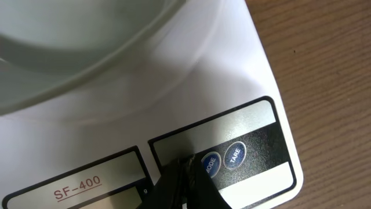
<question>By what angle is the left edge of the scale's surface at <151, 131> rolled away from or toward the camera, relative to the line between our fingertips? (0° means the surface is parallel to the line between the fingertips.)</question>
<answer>Toward by 6 degrees.</answer>
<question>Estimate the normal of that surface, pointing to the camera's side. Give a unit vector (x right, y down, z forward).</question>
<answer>x=0.10, y=0.04, z=-0.99</answer>
